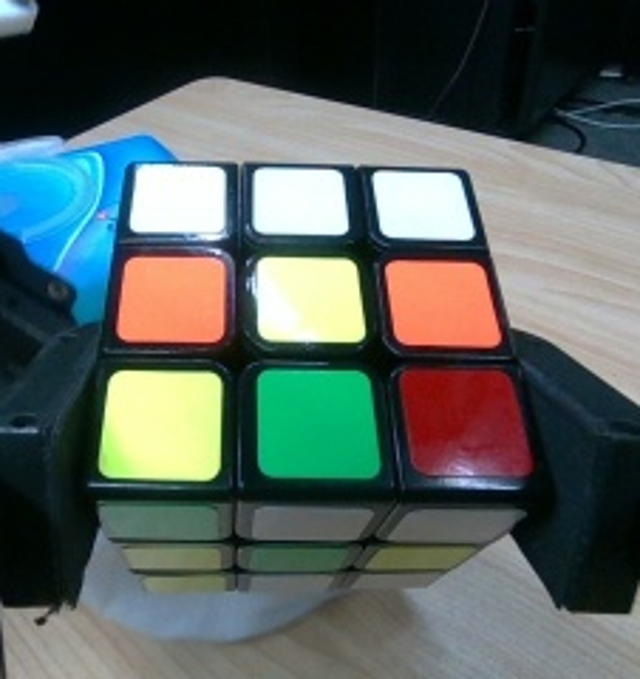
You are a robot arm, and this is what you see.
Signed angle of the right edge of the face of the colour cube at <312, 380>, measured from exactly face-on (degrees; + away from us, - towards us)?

9

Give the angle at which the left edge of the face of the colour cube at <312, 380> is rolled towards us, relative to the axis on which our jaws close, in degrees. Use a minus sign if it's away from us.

1

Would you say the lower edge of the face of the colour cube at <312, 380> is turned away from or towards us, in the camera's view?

towards us

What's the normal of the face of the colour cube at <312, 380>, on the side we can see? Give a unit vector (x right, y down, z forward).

x=0.16, y=-0.38, z=-0.91

